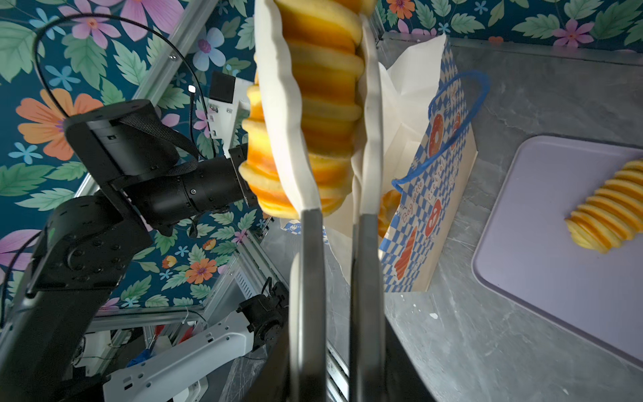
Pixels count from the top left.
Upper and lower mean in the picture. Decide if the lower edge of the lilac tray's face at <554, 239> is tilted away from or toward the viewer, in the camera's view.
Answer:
toward the viewer
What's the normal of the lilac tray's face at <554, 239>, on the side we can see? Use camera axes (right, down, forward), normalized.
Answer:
[-0.55, -0.29, -0.78]
